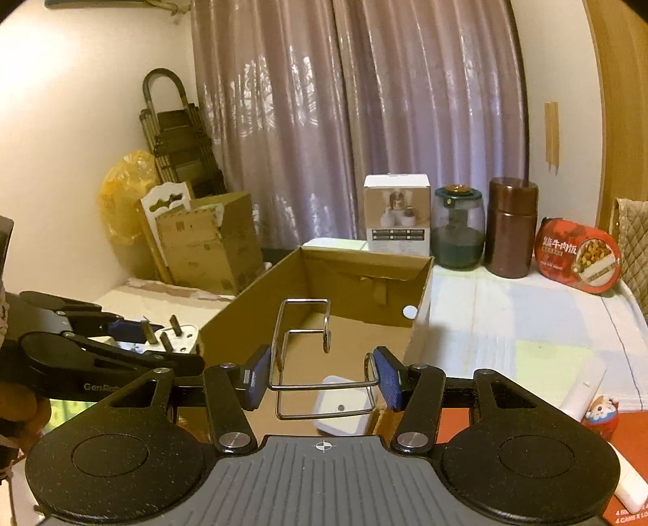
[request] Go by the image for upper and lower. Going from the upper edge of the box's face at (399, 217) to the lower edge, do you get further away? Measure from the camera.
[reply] yes
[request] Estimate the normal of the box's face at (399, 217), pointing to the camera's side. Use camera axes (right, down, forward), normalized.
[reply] [-0.23, 0.46, -0.86]
